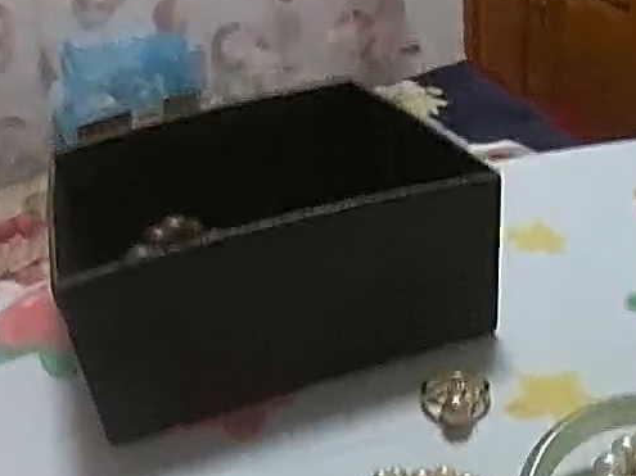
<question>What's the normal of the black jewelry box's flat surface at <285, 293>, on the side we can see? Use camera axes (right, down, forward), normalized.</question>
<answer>x=0.31, y=0.40, z=-0.86</answer>
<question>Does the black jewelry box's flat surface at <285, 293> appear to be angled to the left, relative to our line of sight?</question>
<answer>nope</answer>
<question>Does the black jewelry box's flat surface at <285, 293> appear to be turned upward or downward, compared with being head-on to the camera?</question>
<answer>downward</answer>
